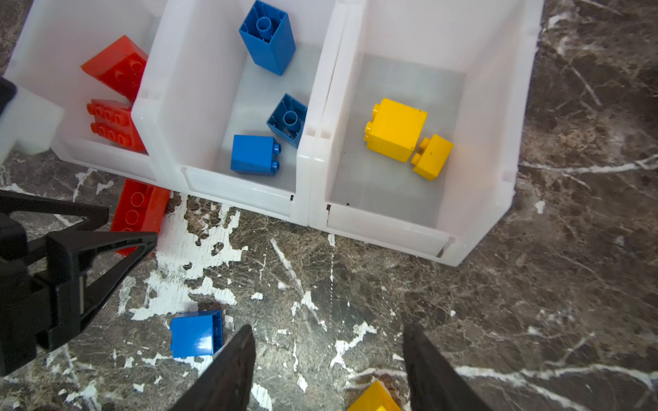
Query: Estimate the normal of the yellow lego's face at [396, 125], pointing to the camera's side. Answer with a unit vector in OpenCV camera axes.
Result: x=-0.09, y=-0.13, z=-0.99
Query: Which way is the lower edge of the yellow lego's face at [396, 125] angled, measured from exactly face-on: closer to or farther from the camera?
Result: Closer
